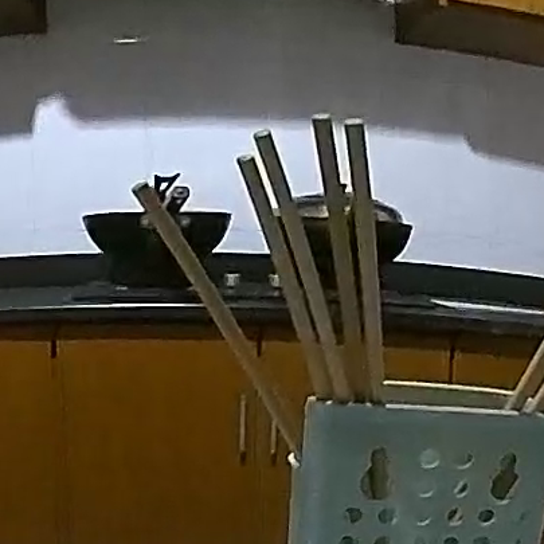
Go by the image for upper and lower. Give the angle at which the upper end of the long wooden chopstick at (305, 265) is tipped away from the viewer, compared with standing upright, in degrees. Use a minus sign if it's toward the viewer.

-27

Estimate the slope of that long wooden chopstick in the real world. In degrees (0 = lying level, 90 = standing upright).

59°

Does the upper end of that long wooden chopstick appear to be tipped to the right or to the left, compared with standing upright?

left

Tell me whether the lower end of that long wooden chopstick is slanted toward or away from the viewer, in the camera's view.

away

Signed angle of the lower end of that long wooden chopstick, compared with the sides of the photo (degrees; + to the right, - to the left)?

18

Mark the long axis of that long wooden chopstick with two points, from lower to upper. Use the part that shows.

(346, 401) and (259, 131)

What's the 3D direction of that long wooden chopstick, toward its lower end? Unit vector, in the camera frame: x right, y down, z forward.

x=0.28, y=0.86, z=0.42

